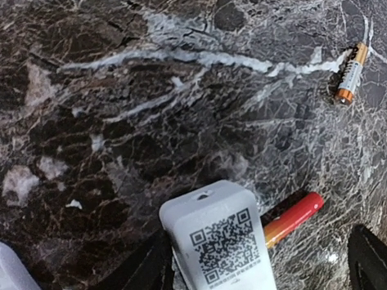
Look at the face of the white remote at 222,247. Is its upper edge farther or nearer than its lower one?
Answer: Nearer
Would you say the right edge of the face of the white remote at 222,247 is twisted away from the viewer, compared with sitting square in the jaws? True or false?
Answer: True
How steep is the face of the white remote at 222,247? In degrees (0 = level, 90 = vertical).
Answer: 2 degrees
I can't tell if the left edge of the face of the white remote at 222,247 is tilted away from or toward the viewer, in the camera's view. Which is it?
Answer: Toward the viewer
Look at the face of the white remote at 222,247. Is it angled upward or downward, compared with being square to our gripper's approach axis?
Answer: Upward
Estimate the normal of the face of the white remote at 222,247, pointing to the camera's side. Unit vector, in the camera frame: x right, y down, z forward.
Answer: x=0.38, y=0.10, z=-0.92
